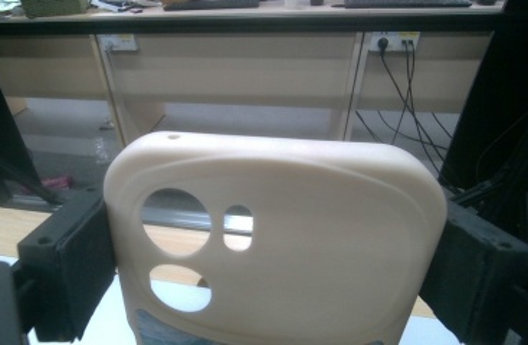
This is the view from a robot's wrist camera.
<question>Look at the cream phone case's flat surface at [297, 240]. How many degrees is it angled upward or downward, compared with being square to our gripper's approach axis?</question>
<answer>2° downward.</answer>
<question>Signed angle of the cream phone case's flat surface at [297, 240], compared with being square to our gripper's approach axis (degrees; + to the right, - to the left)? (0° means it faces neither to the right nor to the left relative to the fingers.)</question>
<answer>-9</answer>
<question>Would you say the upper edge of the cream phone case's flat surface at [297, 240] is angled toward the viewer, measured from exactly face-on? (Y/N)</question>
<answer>Y</answer>
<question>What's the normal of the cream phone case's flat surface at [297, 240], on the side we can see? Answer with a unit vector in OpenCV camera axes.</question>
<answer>(-0.03, 0.34, -0.94)</answer>
